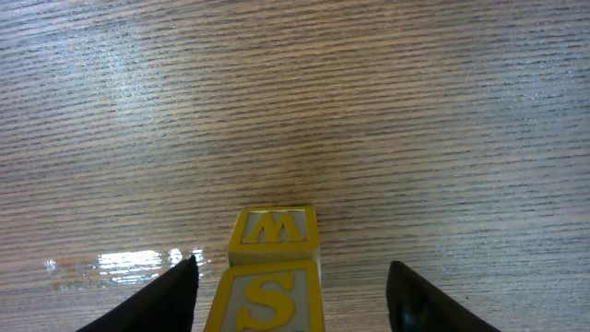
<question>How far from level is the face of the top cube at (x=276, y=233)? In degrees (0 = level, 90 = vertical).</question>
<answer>87 deg.</answer>
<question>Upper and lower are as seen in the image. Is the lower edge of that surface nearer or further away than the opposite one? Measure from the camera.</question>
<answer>Nearer.</answer>
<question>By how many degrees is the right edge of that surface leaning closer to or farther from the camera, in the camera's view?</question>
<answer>5 deg closer.</answer>
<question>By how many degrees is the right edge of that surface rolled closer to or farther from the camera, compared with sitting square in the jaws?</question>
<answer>2 deg closer.</answer>
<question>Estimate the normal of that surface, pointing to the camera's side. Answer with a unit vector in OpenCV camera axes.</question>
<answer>(-0.02, -0.92, -0.38)</answer>
